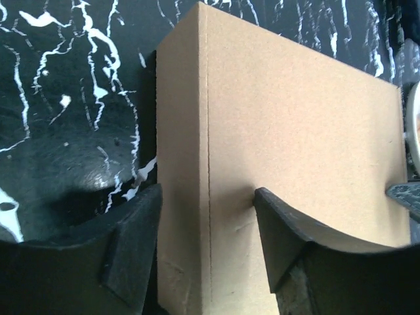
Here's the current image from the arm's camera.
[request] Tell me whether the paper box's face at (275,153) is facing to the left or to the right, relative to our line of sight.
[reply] Right.
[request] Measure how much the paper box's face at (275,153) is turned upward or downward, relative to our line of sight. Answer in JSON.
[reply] {"direction": "up", "degrees": 5}
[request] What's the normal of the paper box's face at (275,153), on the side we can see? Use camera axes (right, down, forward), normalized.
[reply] (0.55, -0.05, -0.84)
